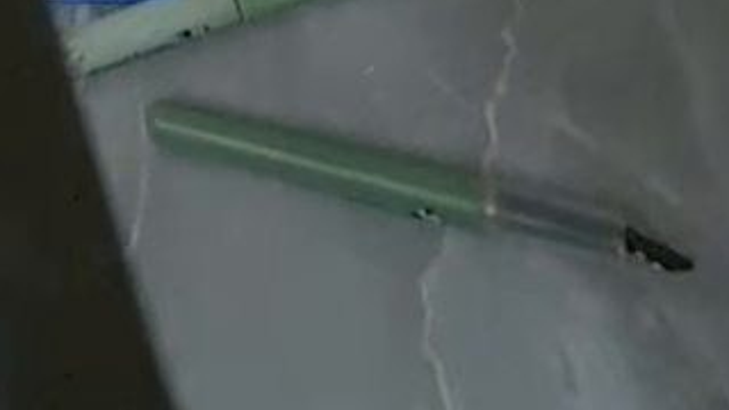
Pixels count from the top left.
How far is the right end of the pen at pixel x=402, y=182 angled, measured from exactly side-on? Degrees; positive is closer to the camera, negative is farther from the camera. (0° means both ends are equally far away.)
8
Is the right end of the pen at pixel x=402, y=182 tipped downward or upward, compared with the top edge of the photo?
Down
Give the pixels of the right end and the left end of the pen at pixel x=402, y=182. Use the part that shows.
x=691, y=253 and x=146, y=120
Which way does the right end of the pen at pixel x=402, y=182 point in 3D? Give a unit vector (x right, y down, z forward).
(0.98, 0.12, -0.15)
